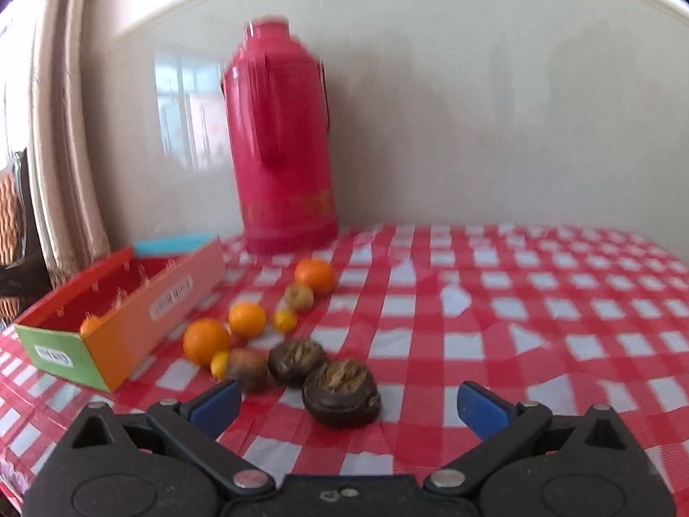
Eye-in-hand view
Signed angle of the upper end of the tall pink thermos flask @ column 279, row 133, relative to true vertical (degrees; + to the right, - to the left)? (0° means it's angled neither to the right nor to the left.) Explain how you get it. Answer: Ends: upper column 266, row 18; lower column 297, row 250
Axis, lower to upper (right, down, forward): (-0.10, -0.92, -0.39)
Up: (-0.10, -0.93, -0.35)
Result: 0
